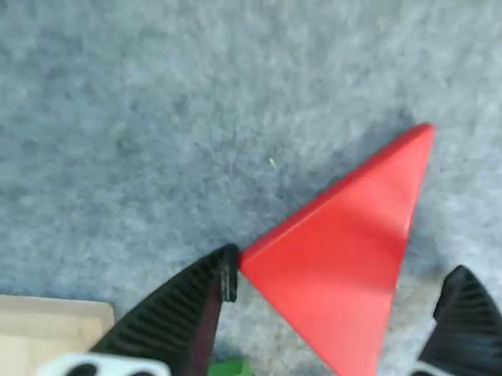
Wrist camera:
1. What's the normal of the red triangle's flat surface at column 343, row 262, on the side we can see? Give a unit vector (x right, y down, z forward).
x=-0.08, y=0.29, z=-0.95
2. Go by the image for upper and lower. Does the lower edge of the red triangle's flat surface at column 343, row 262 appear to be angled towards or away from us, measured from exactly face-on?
Away.
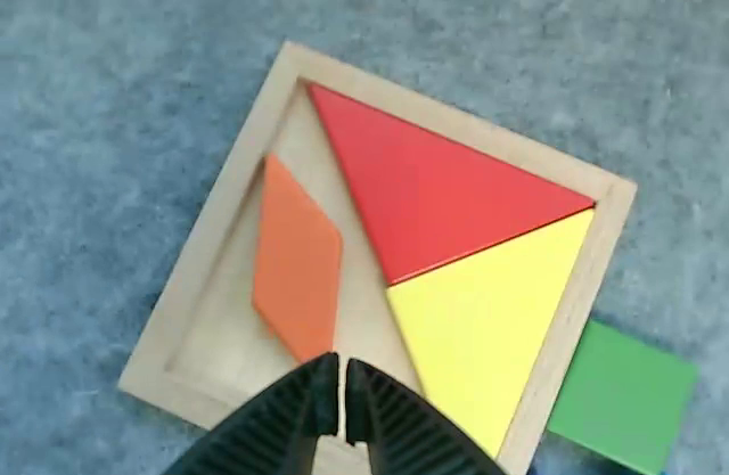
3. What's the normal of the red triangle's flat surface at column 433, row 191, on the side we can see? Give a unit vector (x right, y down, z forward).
x=-0.01, y=-0.19, z=-0.98
